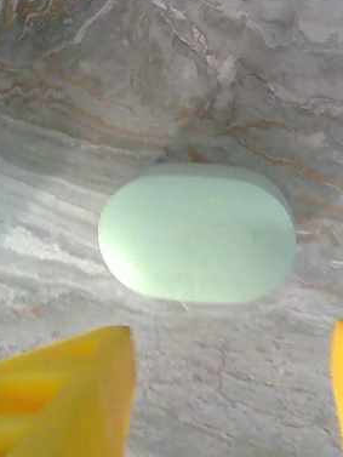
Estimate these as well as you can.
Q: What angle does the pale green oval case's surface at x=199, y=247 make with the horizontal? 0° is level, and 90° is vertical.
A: 2°
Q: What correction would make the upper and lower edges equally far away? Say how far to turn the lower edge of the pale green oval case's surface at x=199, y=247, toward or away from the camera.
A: Turn it toward the camera by 26°
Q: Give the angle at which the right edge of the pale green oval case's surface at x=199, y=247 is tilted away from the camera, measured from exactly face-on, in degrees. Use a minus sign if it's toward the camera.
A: -7
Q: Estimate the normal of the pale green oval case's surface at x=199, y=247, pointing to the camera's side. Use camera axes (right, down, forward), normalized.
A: (-0.16, 0.39, -0.91)
